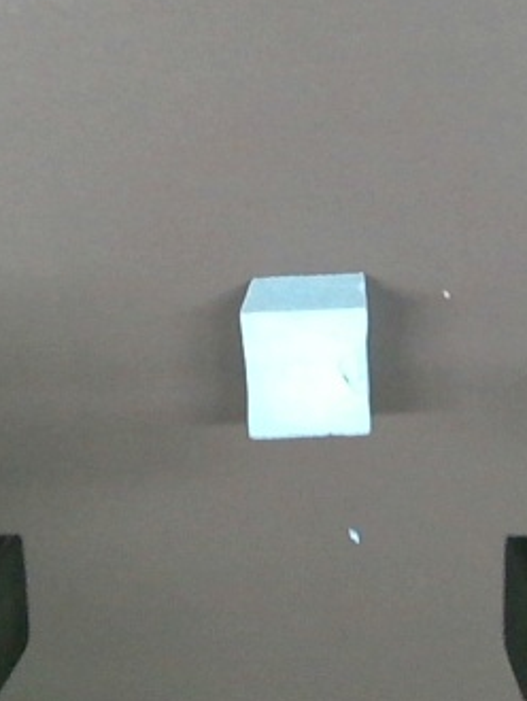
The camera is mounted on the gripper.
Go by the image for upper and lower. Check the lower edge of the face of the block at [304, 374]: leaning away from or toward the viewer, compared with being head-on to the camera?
Away
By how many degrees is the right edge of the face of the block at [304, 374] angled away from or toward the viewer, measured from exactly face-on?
1 degree toward
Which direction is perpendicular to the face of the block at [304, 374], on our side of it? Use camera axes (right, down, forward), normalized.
x=-0.07, y=0.32, z=-0.95
